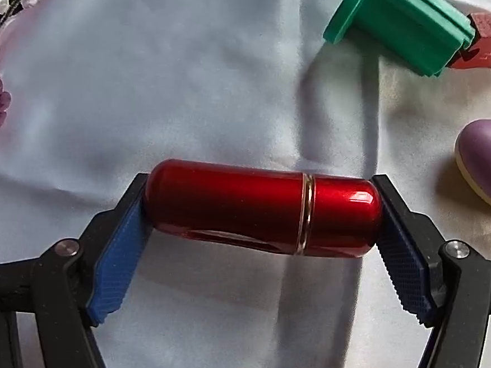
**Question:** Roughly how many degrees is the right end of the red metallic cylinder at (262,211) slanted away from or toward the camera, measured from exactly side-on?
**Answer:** 2° toward the camera

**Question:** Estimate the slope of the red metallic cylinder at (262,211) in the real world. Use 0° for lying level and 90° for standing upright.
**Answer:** 5°

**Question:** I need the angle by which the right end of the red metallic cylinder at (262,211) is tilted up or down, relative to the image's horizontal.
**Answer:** 9° down

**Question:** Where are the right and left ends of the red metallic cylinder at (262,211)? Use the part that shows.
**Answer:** (380,224) and (145,187)

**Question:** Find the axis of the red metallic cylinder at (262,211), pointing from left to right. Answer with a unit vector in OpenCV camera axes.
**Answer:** x=0.98, y=0.16, z=-0.08

